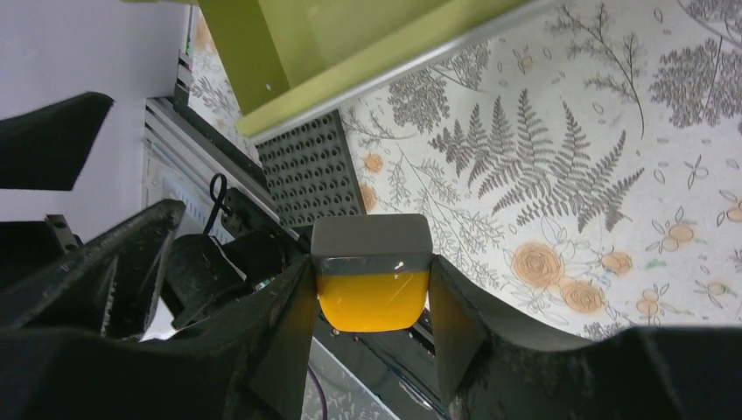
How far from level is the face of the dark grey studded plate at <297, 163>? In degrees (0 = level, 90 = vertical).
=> 1 degree
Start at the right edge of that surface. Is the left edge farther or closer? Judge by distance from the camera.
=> farther
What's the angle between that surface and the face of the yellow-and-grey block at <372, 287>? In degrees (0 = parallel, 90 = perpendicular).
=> 39 degrees
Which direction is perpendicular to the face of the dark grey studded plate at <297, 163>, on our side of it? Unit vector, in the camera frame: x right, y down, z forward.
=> [-0.55, 0.29, -0.78]
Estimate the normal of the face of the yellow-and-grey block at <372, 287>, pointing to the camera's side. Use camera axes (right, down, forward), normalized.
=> [0.04, 0.58, -0.81]
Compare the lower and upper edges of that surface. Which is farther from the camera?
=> the lower edge
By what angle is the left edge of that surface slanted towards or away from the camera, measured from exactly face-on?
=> 4 degrees towards the camera
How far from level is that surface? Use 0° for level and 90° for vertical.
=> 39 degrees
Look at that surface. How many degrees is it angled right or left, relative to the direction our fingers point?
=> 3 degrees right
